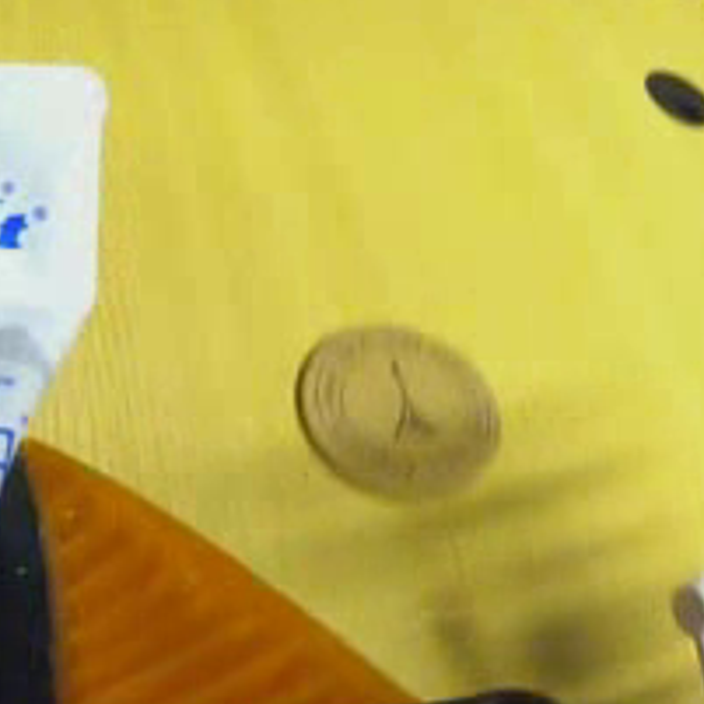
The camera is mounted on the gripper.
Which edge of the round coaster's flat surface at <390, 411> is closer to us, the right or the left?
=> left
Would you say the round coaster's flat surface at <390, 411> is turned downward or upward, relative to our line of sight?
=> up
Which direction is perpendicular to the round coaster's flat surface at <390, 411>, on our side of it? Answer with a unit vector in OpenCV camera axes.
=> (0.45, -0.50, -0.74)
